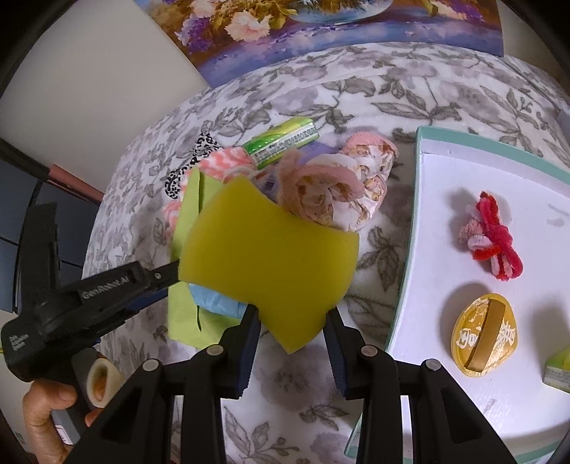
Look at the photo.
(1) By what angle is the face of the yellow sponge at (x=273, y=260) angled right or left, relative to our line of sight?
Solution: Left by 7°.
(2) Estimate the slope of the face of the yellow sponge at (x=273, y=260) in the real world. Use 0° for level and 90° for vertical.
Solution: 23°.
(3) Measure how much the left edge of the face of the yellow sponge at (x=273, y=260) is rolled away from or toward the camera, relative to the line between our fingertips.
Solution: Away by 3°.
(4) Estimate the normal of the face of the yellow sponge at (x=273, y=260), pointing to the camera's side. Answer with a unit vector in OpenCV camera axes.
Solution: x=-0.07, y=-0.23, z=-0.97
